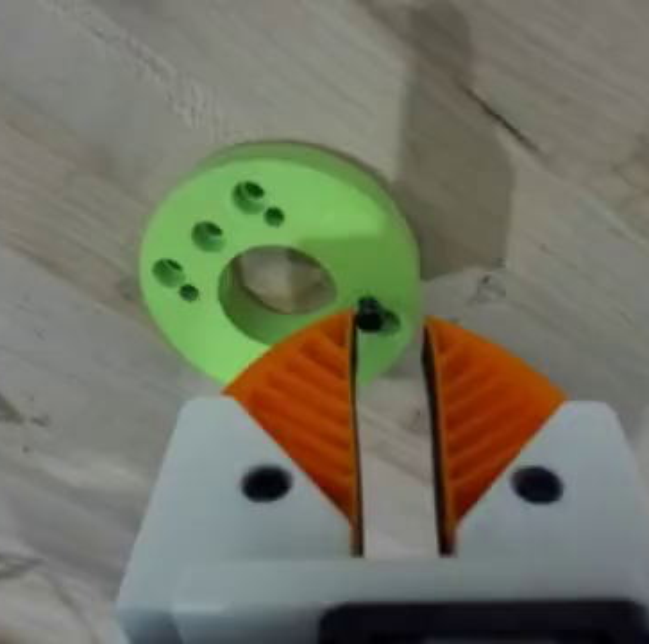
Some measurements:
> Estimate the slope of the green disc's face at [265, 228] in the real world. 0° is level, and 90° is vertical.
3 degrees
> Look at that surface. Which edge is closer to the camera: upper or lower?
upper
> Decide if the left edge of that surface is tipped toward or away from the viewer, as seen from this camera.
away
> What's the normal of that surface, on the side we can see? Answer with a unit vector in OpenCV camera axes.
(-0.14, 0.52, -0.84)
